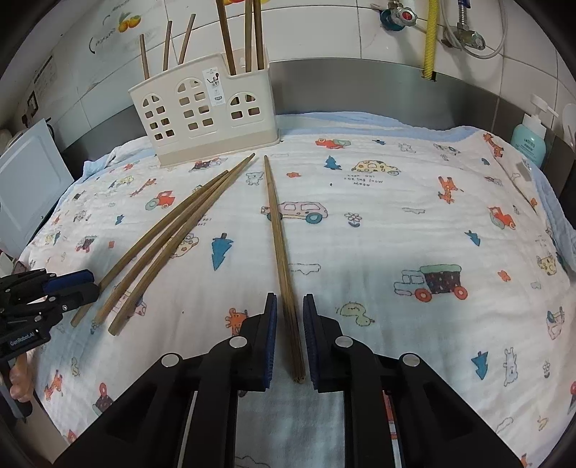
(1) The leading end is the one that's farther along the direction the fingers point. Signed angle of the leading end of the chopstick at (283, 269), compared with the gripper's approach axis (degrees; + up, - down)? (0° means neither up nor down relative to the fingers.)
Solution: 35
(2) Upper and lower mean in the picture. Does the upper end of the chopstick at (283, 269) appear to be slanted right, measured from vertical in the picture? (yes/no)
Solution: No
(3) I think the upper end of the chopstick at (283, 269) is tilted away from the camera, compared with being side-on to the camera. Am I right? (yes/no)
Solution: Yes
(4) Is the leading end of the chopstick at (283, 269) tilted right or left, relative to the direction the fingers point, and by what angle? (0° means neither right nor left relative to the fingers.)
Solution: 10 degrees left
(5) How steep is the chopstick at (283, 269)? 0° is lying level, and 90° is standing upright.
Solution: 1 degree
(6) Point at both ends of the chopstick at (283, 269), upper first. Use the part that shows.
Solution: (266, 155) and (301, 382)
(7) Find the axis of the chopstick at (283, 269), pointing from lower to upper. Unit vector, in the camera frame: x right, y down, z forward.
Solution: (-0.14, -0.73, 0.67)
